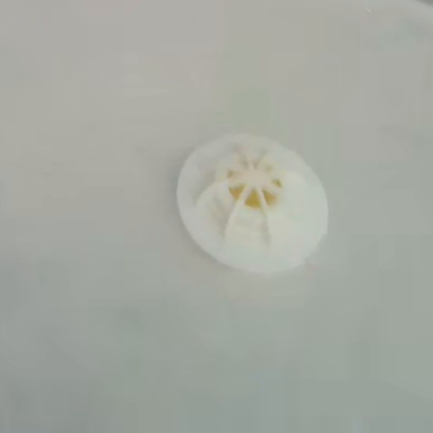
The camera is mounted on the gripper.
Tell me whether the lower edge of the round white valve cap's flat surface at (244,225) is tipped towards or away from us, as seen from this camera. towards
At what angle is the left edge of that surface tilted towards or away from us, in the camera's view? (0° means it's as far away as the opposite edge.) 7° towards
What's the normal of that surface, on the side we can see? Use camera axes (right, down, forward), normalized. x=0.08, y=-0.60, z=-0.79
